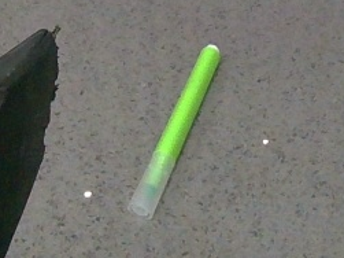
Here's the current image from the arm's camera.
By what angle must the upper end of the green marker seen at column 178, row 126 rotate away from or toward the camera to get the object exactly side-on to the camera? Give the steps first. Ends: upper column 214, row 46; lower column 138, row 215
Axis, lower to upper (right, down, forward): x=0.38, y=-0.80, z=0.47
Result: turn it toward the camera by 29 deg
